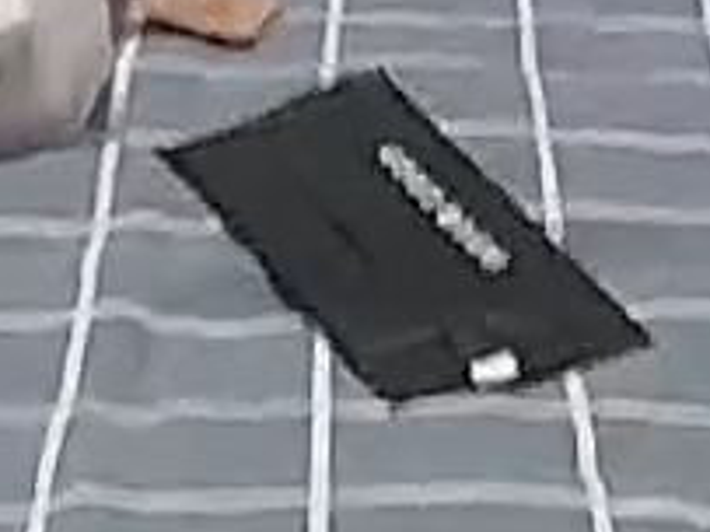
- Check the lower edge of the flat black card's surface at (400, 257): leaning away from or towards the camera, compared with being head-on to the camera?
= Towards the camera
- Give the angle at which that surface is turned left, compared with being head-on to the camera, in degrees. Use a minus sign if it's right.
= 0
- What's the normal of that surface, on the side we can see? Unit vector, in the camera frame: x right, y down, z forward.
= x=-0.01, y=-0.83, z=-0.56
